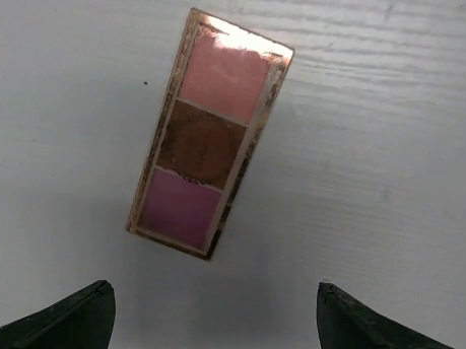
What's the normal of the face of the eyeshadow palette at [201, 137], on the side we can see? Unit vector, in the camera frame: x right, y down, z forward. [-0.07, 0.20, -0.98]
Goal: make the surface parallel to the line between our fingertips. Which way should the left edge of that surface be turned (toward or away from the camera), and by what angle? turn it 4° toward the camera
